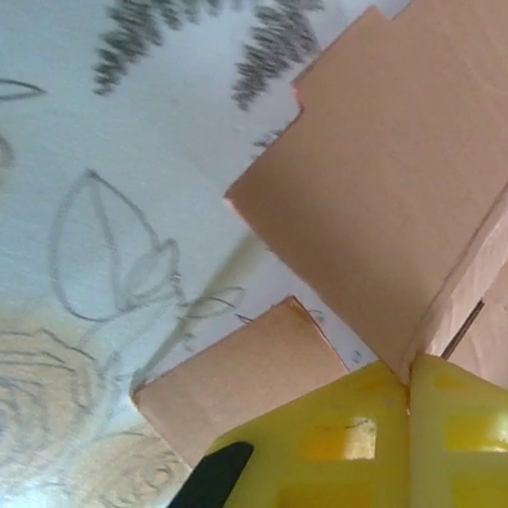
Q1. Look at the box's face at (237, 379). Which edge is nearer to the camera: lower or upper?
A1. upper

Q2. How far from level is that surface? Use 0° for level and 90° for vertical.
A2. 3 degrees

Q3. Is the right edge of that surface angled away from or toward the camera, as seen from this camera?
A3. away

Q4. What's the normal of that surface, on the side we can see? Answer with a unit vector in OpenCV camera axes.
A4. (0.45, 0.52, -0.72)

